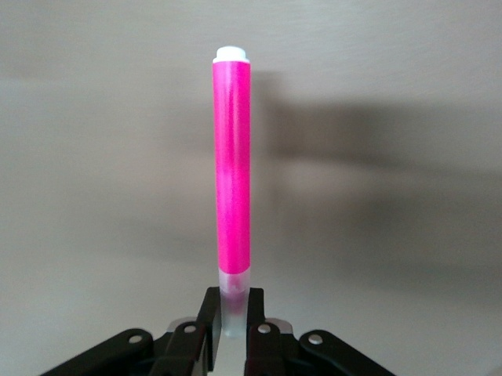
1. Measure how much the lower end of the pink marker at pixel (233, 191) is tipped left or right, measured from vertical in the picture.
1 deg right
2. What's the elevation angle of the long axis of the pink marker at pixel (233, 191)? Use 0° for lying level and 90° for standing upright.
4 deg
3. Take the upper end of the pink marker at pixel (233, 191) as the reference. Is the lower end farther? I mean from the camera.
Yep
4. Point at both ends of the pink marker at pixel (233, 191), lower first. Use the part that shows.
(235, 336) and (231, 46)
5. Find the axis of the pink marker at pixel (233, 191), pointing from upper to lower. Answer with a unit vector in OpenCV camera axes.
(-0.01, 0.95, 0.30)
